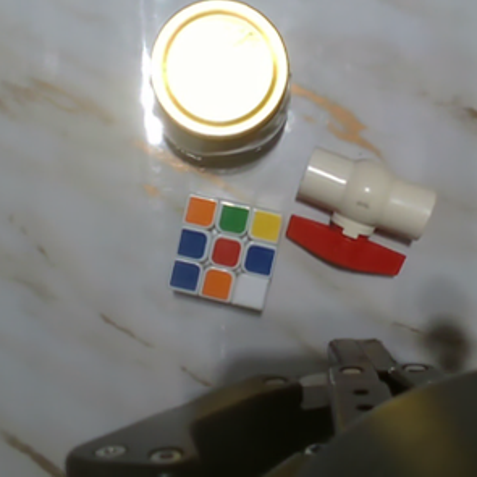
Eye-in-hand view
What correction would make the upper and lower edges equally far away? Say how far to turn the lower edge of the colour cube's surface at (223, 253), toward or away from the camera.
turn it 6° toward the camera
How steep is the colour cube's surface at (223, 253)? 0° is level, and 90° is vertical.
2°
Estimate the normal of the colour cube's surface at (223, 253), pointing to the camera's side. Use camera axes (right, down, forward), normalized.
(0.01, 0.08, -1.00)
